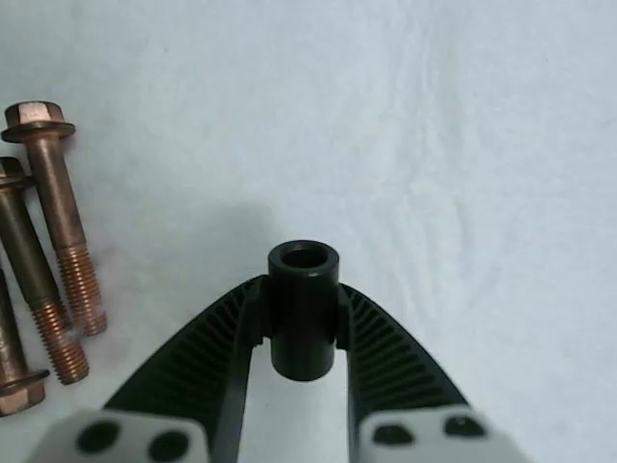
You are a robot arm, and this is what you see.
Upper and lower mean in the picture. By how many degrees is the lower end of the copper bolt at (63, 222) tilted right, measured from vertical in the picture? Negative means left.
15
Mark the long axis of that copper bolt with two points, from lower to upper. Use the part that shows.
(94, 334) and (32, 101)
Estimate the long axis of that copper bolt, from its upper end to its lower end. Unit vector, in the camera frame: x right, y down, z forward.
x=0.20, y=0.97, z=0.10
